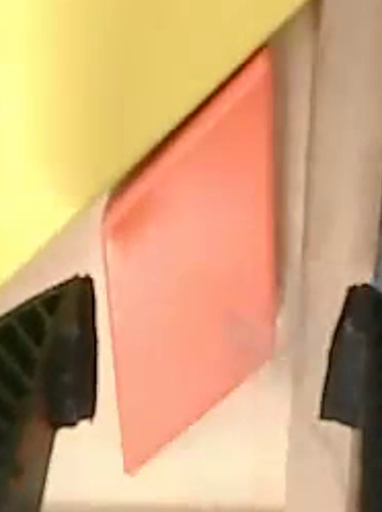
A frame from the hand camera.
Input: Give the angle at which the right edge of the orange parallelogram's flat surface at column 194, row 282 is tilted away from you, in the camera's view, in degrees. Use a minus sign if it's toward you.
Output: 1
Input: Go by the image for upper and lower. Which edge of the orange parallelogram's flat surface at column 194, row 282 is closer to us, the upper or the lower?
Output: upper
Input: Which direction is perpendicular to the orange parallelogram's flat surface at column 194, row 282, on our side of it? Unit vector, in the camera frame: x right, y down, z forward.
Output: x=0.02, y=0.52, z=-0.86
